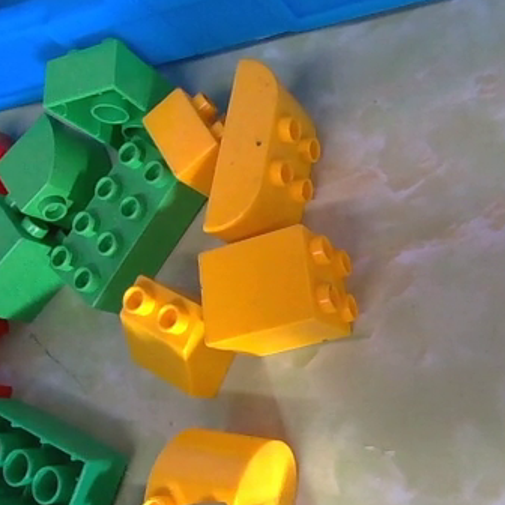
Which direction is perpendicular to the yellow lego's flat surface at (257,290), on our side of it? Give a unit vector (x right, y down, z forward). x=-0.50, y=-0.27, z=-0.83
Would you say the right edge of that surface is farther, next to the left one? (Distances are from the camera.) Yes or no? No.
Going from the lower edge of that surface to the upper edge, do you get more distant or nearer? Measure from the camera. More distant.
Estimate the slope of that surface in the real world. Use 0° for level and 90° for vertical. 1°.
